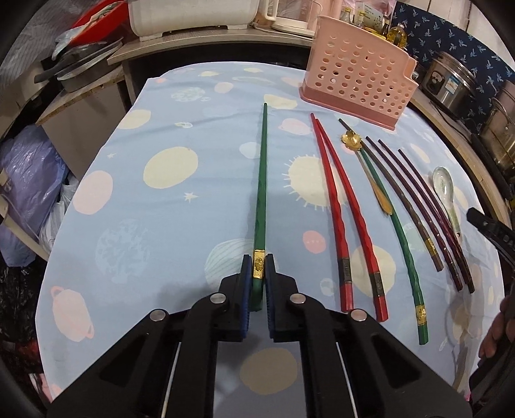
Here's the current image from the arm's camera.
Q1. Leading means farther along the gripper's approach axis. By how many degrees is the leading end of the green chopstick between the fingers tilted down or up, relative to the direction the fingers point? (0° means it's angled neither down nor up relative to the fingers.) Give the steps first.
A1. Ends: upper (x=265, y=103); lower (x=256, y=311)
Axis, lower to upper (right, down, forward): (0.04, -0.83, 0.55)
Fingers: (-0.01, -0.26, 0.96)
Result: 41 deg up

